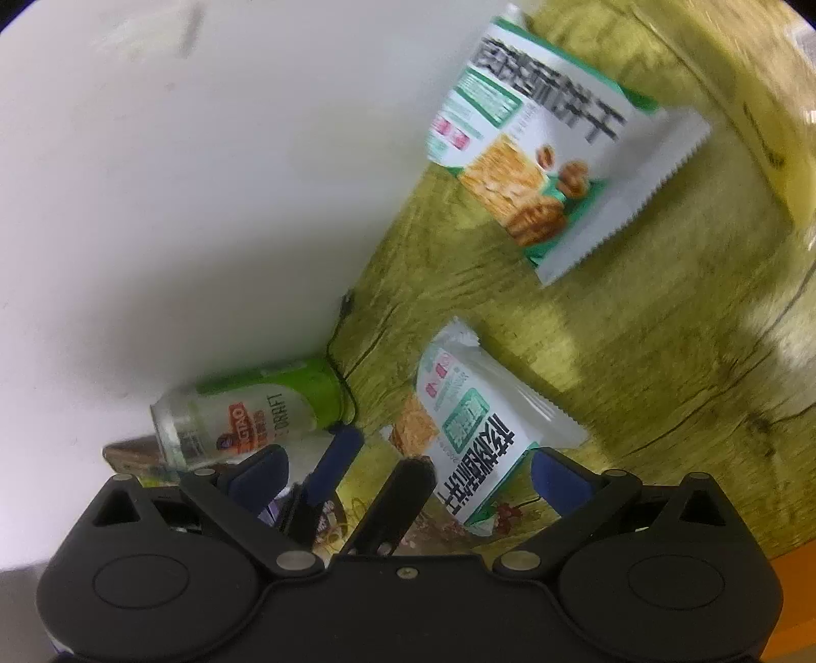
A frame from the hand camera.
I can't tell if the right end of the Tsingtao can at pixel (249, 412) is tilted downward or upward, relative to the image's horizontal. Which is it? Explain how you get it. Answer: Ends: right (341, 384); left (158, 440)
Result: Upward
